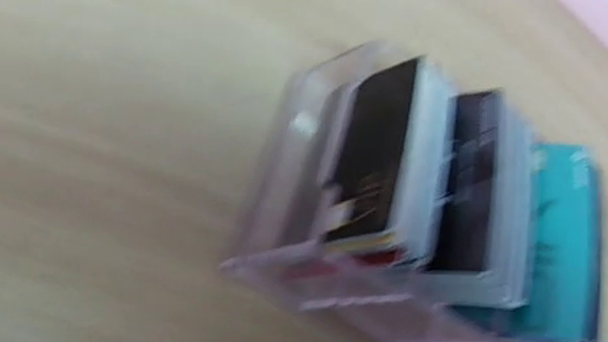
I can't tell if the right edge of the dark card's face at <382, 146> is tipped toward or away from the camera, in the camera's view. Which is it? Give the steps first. Normal (right, down, forward): [-0.59, -0.60, -0.54]
Result: Toward.
